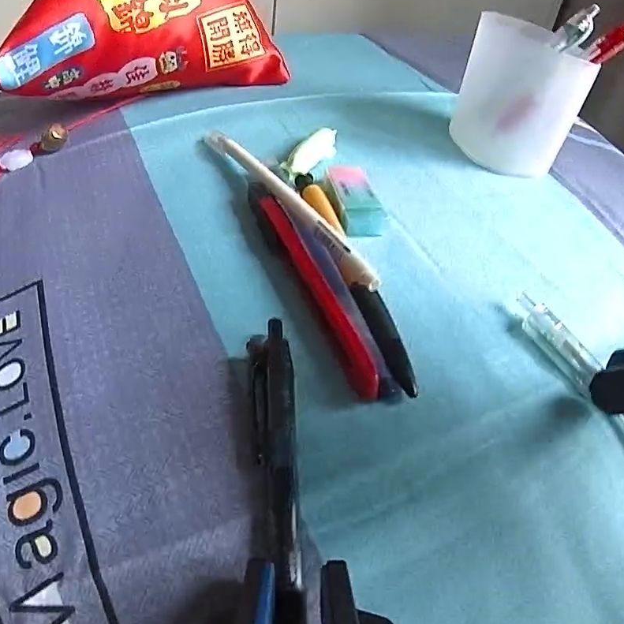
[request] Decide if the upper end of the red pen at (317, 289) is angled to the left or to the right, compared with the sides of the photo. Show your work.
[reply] Ends: upper (251, 184); lower (380, 398)
Result: left
